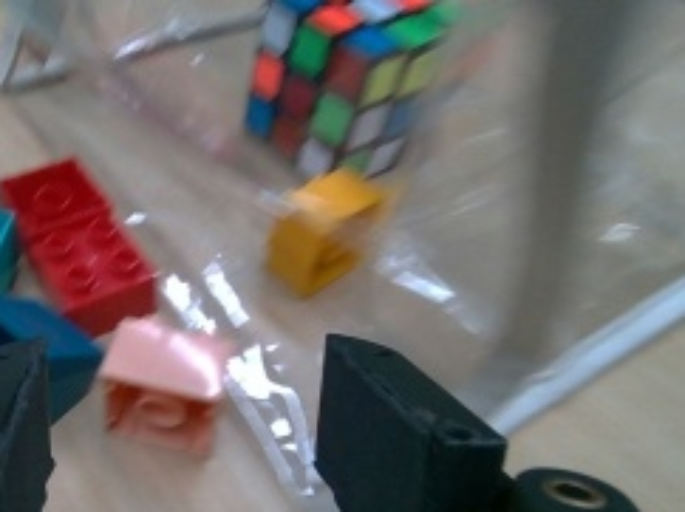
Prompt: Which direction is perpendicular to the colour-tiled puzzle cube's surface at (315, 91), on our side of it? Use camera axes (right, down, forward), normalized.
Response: [-0.67, 0.32, -0.67]

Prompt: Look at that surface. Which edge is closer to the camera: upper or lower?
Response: upper

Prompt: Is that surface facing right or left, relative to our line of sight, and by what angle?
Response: 45 deg left

